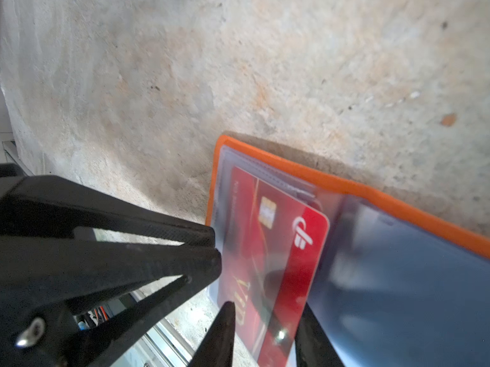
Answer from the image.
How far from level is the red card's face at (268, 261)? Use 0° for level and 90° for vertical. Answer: 12 degrees
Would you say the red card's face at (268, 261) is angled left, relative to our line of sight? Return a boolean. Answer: true
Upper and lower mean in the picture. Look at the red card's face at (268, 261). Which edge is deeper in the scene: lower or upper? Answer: the lower edge
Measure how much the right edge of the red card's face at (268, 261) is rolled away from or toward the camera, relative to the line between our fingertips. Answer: 43 degrees toward the camera
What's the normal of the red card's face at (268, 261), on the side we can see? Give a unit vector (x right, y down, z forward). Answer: (-0.73, 0.09, -0.68)
